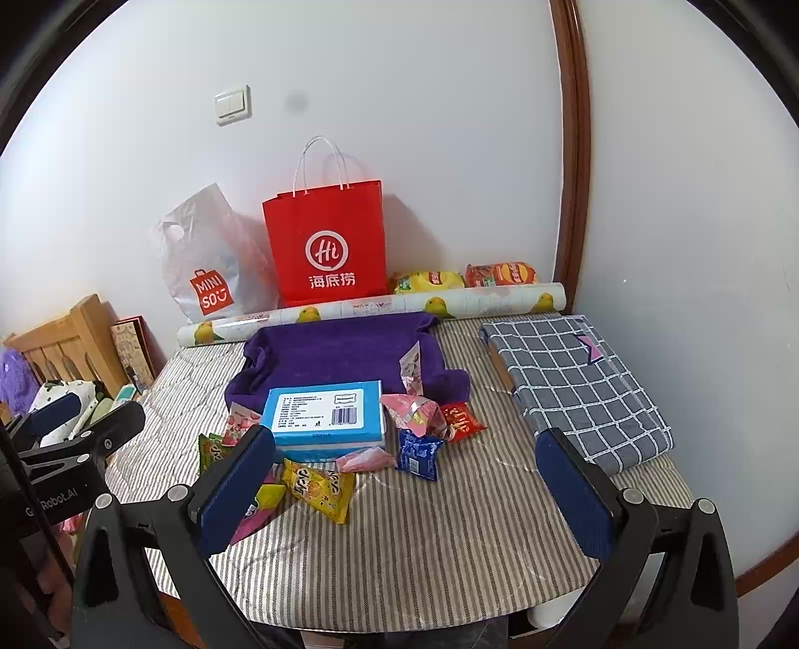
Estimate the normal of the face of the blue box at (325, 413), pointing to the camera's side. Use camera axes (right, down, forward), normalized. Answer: (-0.05, -0.83, -0.56)
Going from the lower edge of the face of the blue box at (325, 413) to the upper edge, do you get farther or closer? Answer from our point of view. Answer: Farther.
